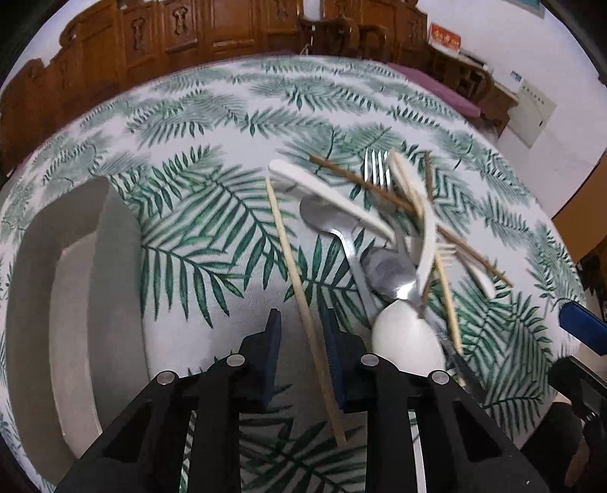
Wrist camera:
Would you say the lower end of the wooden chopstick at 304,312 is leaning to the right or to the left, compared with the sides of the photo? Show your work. Ends: lower 345,445; upper 267,177
Result: Right
